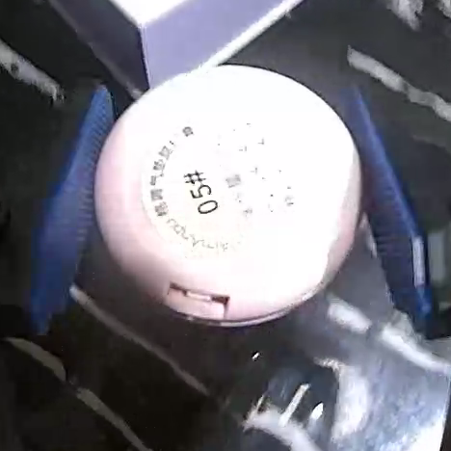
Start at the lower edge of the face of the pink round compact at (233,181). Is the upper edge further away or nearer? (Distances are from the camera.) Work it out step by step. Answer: Normal (right, down, forward): [-0.05, -0.20, -0.98]
Result: further away
